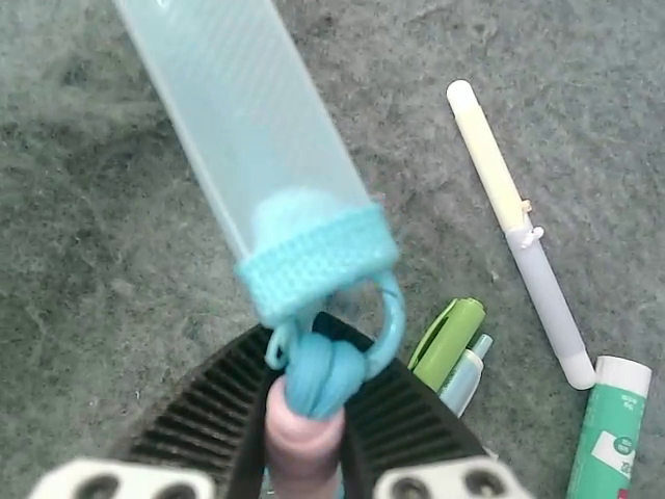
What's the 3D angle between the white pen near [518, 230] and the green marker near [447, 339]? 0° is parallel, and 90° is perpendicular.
56°.
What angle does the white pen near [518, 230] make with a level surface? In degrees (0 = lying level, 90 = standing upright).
0°.
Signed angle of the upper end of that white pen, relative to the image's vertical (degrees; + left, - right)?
23
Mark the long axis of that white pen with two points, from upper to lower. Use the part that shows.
[455, 81] and [586, 388]
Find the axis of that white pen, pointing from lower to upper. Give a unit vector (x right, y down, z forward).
(-0.34, -0.93, 0.15)
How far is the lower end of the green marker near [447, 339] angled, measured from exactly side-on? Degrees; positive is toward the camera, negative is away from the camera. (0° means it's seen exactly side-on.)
14
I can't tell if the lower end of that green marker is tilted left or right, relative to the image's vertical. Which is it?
Left.
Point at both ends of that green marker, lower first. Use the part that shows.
[421, 381] and [473, 298]
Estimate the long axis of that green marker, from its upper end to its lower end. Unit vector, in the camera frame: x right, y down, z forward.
(-0.58, 0.77, -0.26)
